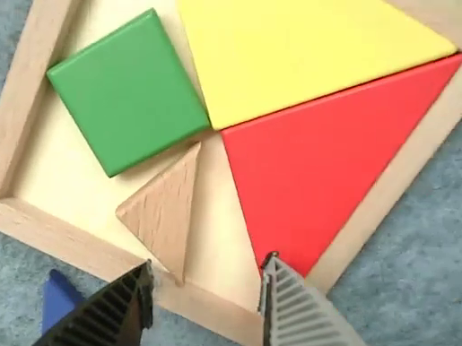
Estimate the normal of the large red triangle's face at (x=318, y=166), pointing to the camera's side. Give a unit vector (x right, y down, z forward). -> (0.10, 0.27, -0.96)
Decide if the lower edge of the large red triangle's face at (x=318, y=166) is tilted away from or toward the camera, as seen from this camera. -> away
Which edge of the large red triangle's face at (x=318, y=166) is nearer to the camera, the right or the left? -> the left edge
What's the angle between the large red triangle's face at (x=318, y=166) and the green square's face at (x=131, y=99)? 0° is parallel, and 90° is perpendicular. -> 1 degree
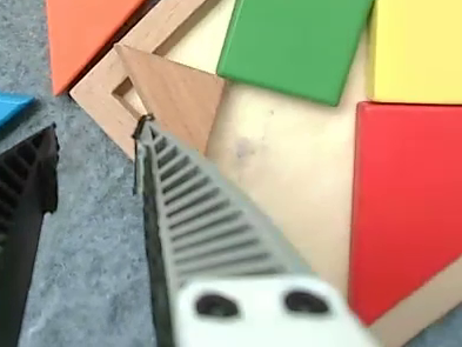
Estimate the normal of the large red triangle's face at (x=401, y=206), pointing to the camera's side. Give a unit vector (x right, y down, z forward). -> (0.06, 0.31, -0.95)
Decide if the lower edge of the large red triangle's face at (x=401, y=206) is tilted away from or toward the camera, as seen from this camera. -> away
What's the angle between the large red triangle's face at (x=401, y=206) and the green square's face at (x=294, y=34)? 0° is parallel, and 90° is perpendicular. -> 3 degrees
